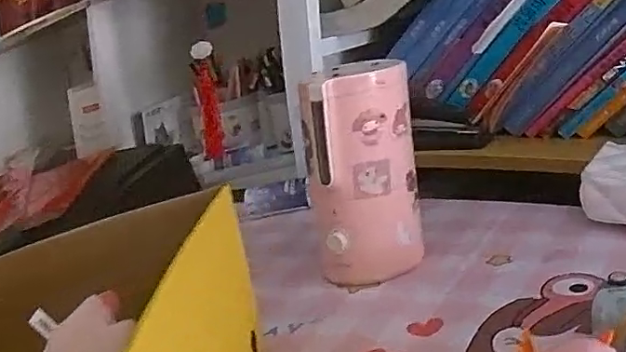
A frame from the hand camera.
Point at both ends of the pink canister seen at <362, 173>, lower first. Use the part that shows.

<376, 283> and <352, 63>

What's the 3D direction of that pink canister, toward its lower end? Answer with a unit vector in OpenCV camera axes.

x=0.17, y=0.96, z=0.24

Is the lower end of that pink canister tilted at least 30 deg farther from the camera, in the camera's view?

No.

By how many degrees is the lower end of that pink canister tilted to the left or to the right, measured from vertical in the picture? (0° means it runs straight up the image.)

To the right by 6 deg.

